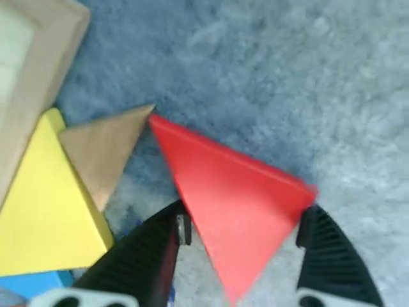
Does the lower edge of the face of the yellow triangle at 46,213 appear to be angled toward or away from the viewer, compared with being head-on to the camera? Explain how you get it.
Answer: Normal (right, down, forward): (-0.05, 0.41, -0.91)
Result: away from the viewer
